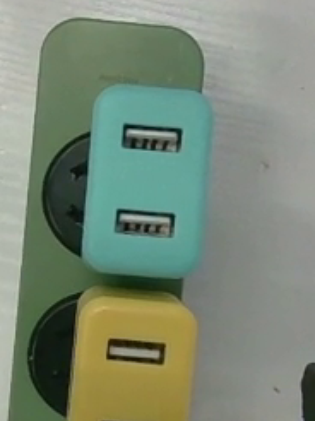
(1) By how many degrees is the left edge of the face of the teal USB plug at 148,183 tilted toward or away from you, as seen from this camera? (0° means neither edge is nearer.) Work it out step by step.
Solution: Normal (right, down, forward): x=0.07, y=-0.06, z=-1.00
Result: 3 degrees toward
